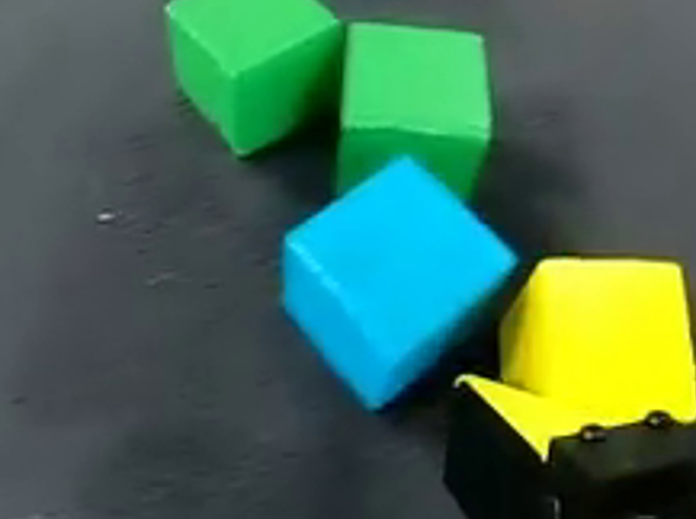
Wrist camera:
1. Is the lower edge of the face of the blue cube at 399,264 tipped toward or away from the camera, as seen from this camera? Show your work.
Normal (right, down, forward): x=0.05, y=-0.42, z=-0.91
Result: Toward the camera.
